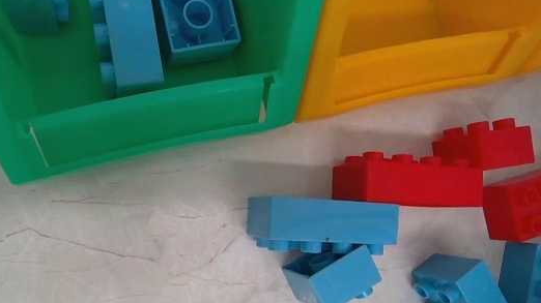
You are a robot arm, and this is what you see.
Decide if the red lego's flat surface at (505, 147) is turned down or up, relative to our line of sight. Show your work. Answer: Normal (right, down, forward): [0.34, -0.13, -0.93]
Result: Up.
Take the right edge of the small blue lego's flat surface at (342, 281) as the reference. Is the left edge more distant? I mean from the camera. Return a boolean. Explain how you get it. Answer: Normal (right, down, forward): [0.34, -0.14, -0.93]
Result: False
